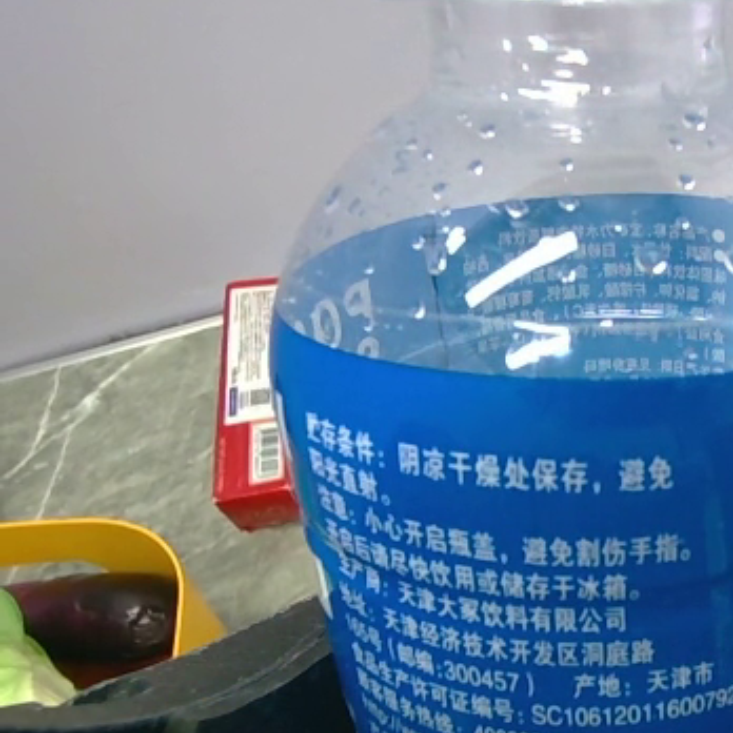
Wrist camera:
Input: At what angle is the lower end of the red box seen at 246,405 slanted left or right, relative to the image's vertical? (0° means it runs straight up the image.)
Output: Right by 2 degrees.
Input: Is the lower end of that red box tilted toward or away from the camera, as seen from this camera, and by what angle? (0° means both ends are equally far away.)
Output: Toward by 39 degrees.
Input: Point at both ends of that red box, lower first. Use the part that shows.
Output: 250,529 and 242,280
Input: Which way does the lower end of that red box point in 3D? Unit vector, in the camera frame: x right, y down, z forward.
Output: x=0.08, y=0.75, z=-0.65
